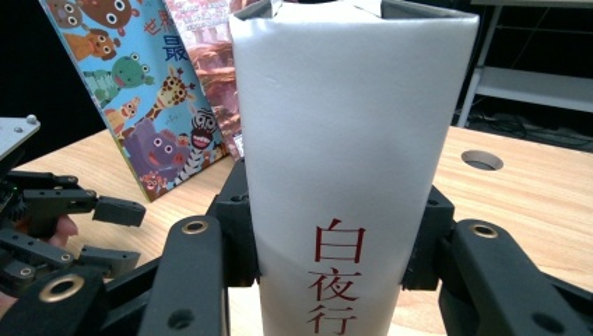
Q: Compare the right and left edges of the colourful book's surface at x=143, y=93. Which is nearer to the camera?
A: Left.
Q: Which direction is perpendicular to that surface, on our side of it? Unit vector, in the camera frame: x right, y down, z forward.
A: x=0.77, y=0.17, z=-0.61
